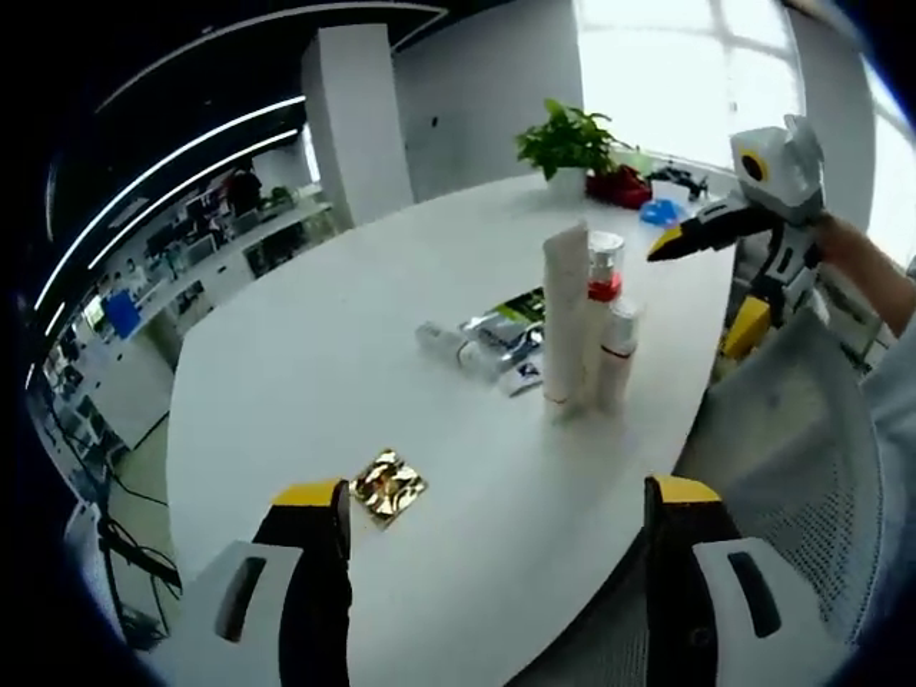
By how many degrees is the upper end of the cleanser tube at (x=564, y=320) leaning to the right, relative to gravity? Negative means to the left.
-1
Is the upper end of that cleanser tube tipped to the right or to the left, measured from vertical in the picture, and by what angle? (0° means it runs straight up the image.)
Right by 2 deg.
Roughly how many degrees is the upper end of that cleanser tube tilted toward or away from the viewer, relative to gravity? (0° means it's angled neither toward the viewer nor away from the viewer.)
Away by 1 deg.
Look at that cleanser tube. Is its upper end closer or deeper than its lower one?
Closer.
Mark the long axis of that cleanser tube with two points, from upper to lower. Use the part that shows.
(x=565, y=222) and (x=559, y=419)
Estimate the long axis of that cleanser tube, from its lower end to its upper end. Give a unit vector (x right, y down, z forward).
[-0.18, -0.78, -0.60]
